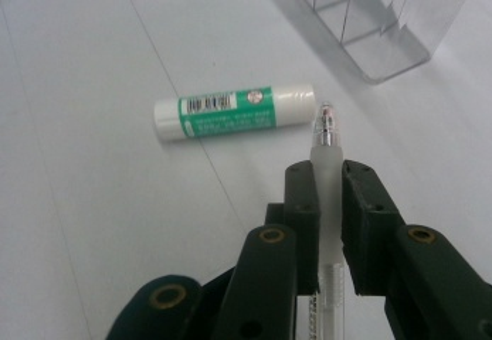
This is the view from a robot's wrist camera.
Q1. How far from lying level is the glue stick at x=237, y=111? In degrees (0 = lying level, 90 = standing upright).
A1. 0 degrees

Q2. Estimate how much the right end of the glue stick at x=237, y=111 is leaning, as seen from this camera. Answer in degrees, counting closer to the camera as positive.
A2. 4

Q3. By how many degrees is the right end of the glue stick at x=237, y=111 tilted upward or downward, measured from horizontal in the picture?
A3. upward by 8 degrees

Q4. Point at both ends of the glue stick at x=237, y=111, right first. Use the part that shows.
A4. x=314, y=101 and x=154, y=123

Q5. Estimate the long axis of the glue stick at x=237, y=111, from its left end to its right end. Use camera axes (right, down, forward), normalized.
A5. [0.99, -0.15, -0.07]

